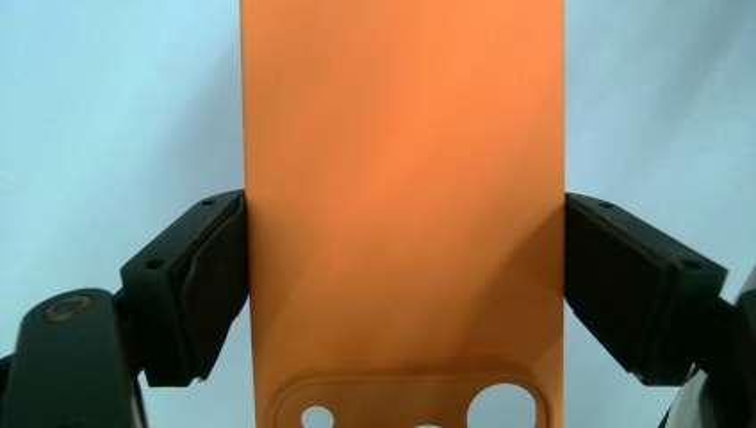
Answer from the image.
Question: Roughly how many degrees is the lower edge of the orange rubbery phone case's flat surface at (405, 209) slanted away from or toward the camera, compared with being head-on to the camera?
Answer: 2° away

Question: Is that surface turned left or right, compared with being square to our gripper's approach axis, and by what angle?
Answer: 2° right

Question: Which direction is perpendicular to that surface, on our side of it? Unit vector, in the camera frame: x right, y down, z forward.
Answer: [0.03, 0.05, -1.00]

